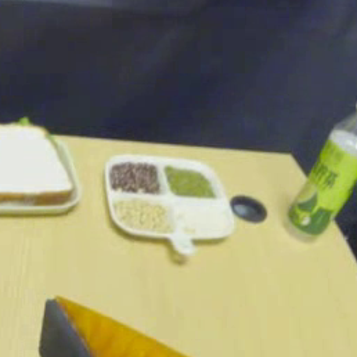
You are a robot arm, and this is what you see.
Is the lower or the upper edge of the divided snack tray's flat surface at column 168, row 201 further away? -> upper
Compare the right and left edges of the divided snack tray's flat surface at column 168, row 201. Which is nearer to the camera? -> left
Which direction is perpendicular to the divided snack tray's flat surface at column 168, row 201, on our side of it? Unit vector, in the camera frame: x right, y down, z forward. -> x=0.28, y=-0.76, z=-0.59
